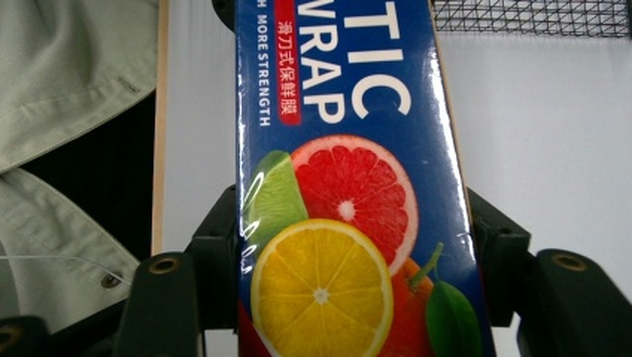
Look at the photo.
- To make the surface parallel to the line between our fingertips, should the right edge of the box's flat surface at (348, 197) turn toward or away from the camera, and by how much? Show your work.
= Normal (right, down, forward): (0.01, -0.23, -0.97)
Line between the fingertips: (1.00, 0.01, 0.01)
Result: 0 degrees
